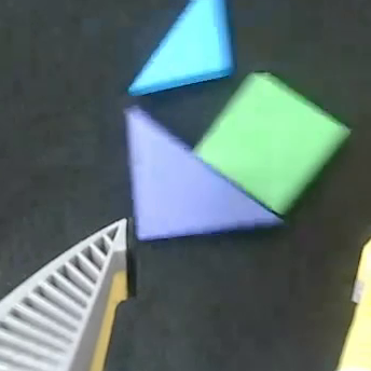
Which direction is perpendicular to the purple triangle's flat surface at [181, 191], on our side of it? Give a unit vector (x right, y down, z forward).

(-0.16, -0.12, -0.98)

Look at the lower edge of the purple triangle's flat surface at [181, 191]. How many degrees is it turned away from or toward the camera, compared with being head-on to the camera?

toward the camera by 6 deg

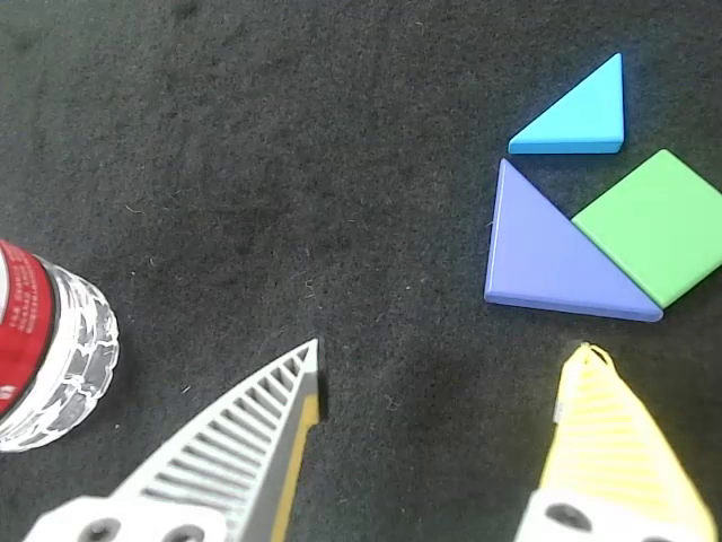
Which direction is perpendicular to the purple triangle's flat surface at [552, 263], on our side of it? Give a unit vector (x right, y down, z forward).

(-0.20, -0.32, -0.92)

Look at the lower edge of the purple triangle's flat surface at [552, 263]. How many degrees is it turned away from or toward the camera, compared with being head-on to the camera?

toward the camera by 20 deg

